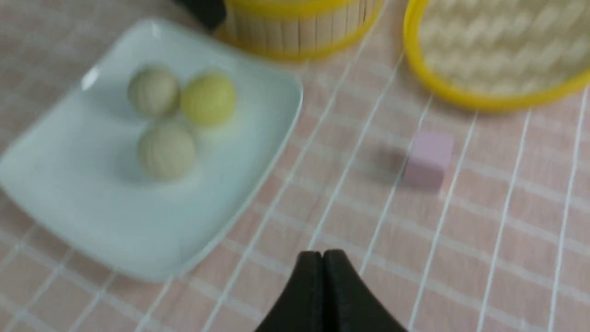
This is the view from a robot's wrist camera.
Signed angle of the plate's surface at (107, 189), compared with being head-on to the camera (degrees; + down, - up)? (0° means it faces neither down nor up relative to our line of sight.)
-32
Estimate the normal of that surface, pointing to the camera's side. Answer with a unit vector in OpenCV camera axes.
(-0.06, -0.53, -0.84)
